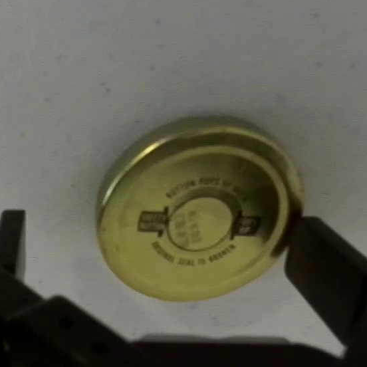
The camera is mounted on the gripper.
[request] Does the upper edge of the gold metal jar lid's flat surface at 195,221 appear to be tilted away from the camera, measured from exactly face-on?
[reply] no
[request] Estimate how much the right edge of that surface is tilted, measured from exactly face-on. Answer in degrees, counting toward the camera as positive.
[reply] -13
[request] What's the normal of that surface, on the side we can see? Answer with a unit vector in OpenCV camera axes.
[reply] x=0.17, y=0.52, z=-0.84
